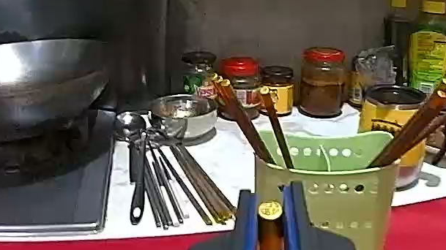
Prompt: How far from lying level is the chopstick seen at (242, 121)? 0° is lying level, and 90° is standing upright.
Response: 54 deg.

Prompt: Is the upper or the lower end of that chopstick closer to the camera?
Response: The upper end.

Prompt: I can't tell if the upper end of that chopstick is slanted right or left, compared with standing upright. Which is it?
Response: Left.

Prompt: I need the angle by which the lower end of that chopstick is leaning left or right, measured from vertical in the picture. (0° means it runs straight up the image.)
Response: Right by 31 deg.

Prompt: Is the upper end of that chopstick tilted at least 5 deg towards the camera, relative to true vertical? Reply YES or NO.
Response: YES

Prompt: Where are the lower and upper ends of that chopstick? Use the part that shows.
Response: (269, 164) and (216, 76)

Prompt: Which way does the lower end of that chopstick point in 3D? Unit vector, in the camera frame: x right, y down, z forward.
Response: x=0.39, y=0.59, z=0.71

